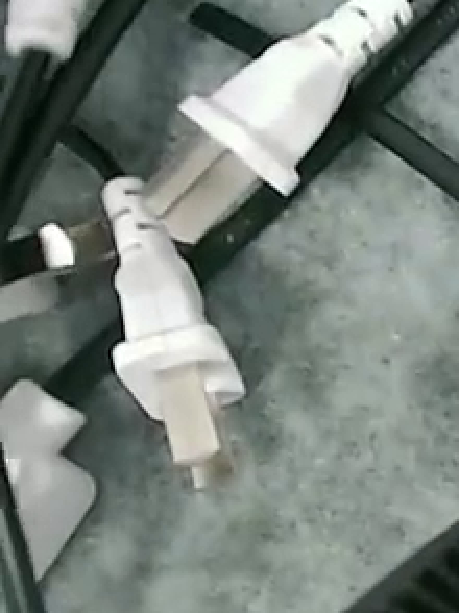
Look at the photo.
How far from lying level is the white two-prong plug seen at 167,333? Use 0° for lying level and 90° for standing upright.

15 deg.

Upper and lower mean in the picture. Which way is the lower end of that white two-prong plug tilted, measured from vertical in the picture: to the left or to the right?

Right.

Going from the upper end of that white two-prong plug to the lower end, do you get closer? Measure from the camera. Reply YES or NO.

YES

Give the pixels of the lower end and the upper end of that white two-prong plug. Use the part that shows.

209,483 and 123,178

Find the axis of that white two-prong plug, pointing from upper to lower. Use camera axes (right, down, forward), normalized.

x=0.23, y=0.80, z=-0.55

